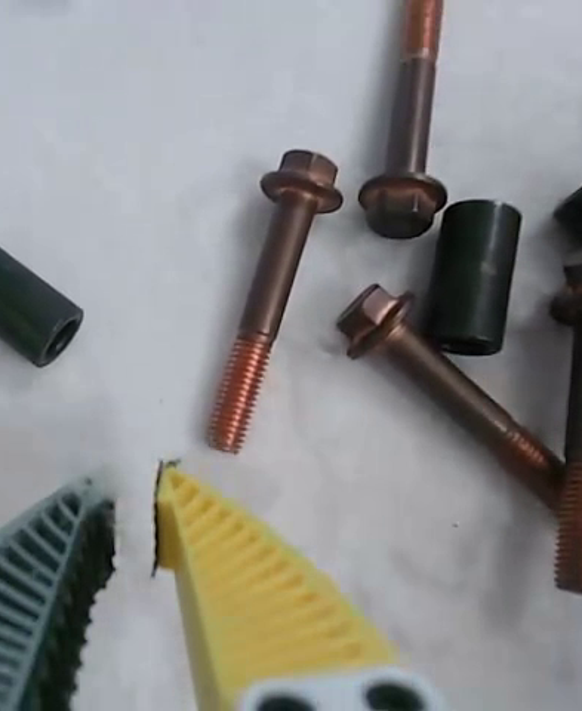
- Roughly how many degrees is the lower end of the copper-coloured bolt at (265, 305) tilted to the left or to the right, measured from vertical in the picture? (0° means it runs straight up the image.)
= 17° left
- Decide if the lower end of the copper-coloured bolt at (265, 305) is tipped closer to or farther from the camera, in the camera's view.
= Closer
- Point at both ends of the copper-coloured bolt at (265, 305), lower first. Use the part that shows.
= (220, 450) and (312, 152)
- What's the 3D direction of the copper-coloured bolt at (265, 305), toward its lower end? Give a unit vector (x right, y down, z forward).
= (-0.28, 0.95, -0.17)
